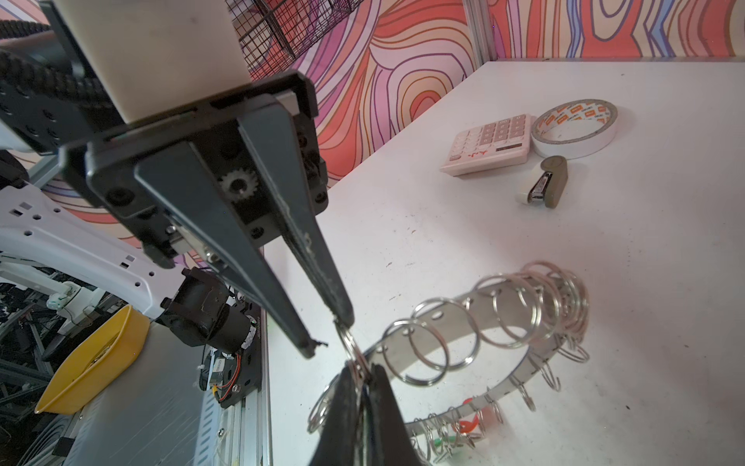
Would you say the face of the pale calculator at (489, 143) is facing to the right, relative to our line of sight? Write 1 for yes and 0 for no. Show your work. Normal (right, down, forward): (-0.42, -0.72, -0.56)
Result: 0
